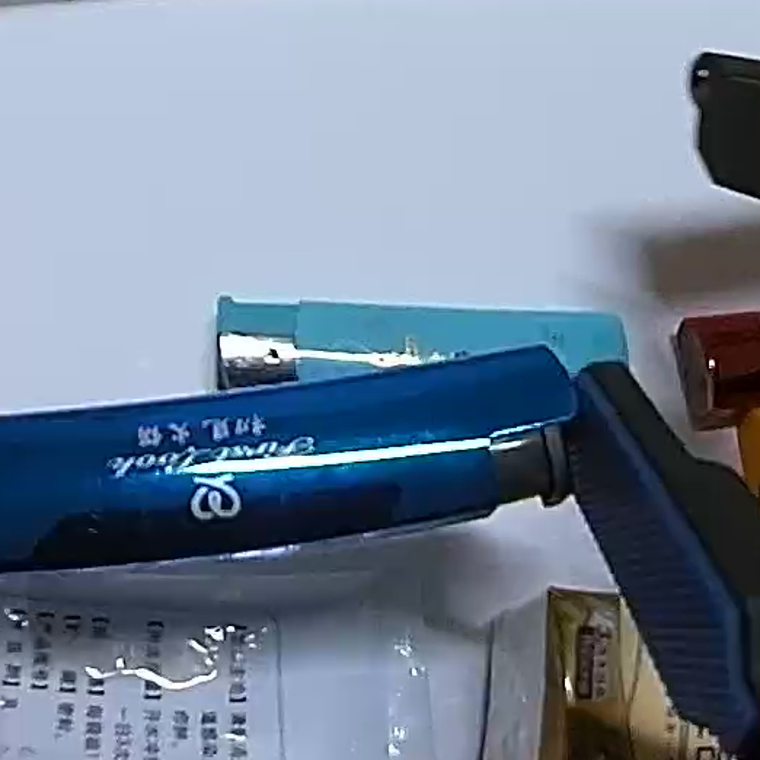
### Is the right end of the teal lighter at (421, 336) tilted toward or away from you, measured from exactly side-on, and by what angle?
17 degrees away from me

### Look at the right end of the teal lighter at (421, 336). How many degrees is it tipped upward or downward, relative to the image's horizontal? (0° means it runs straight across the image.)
2 degrees upward

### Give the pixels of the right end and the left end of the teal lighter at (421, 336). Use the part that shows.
(628, 324) and (213, 341)

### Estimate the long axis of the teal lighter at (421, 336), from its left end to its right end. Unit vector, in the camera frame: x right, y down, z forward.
[0.97, -0.03, 0.23]

